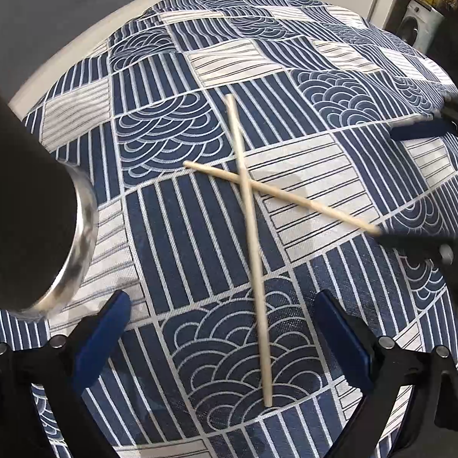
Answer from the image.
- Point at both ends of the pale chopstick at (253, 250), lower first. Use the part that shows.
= (268, 407) and (229, 94)
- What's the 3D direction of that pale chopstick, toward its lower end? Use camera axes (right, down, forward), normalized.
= (0.10, 0.95, -0.31)
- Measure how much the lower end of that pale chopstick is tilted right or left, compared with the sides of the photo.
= 7 deg right
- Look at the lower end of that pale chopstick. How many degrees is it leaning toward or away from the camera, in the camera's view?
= 19 deg toward
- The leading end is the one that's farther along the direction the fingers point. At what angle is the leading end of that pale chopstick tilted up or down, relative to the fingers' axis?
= 57 deg up
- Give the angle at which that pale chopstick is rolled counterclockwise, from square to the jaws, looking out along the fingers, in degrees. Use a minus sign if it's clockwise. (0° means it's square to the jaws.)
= 6
